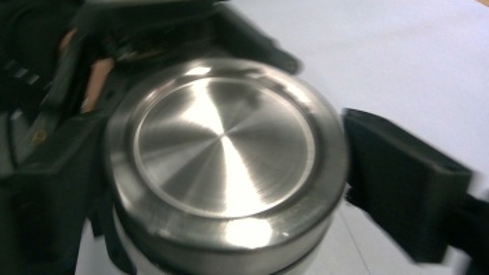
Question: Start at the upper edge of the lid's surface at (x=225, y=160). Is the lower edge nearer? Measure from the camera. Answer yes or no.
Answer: Yes

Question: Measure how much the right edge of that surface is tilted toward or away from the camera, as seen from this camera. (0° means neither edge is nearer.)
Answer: 5° away

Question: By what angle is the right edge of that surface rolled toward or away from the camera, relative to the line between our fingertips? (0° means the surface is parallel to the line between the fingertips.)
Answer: 0°

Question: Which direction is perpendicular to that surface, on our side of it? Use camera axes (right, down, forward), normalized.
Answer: x=0.13, y=-0.56, z=-0.82

